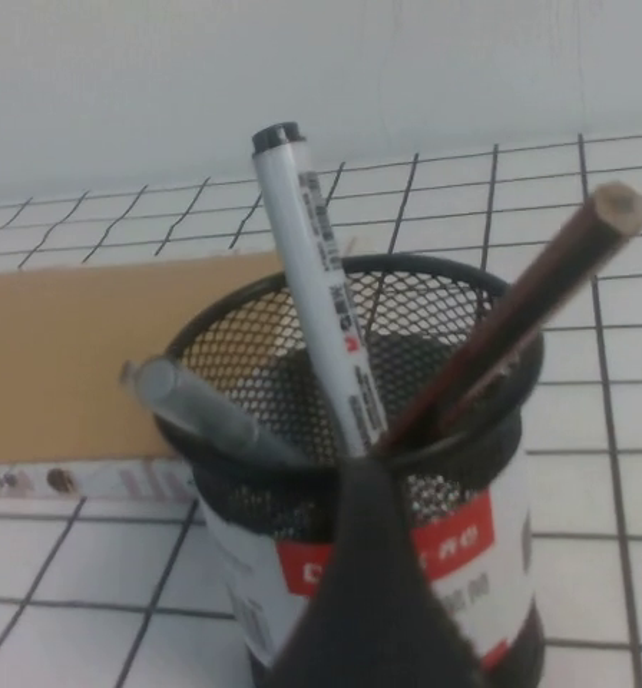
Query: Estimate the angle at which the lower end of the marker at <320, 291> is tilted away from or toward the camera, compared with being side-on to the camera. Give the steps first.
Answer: Ends: lower <367, 454>; upper <272, 125>
Axis, upper to lower (right, down, forward): x=0.28, y=0.96, z=-0.03
Result: 5° toward
